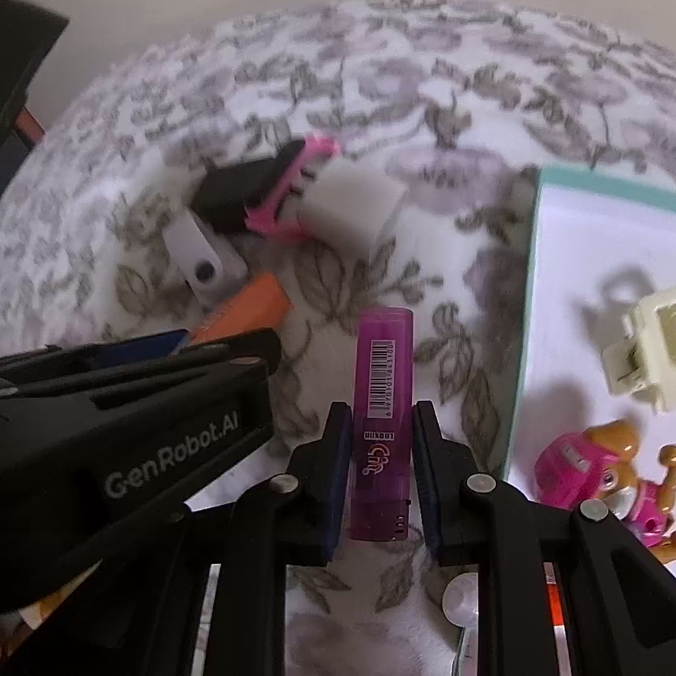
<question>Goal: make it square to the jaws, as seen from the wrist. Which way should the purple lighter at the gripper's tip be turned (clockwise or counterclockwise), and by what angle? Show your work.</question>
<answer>Ends: upper [384, 307]; lower [379, 541]
Axis, lower to upper (right, down, forward): x=0.05, y=-0.97, z=0.23
Fingers: x=0.10, y=-0.31, z=0.94
Result: turn it counterclockwise by 1°</answer>
